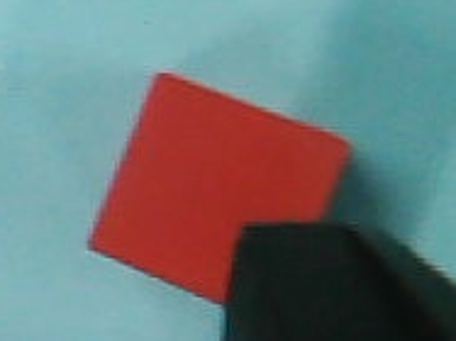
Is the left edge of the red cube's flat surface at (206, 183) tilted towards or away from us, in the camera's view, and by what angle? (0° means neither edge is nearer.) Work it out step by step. Normal (right, down, forward): [0.00, 0.01, -1.00]
Result: 1° away from us.
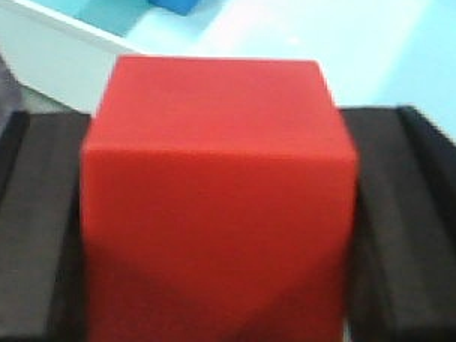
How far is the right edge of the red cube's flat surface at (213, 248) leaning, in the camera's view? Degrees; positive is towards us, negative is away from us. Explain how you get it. Normal (right, down, forward): [0.06, 0.56, -0.83]
Result: -3
